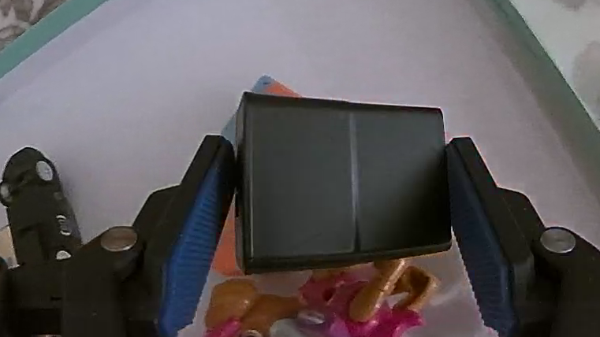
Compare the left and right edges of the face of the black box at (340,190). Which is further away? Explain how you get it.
Normal (right, down, forward): [0.18, -0.11, -0.98]
Result: the right edge
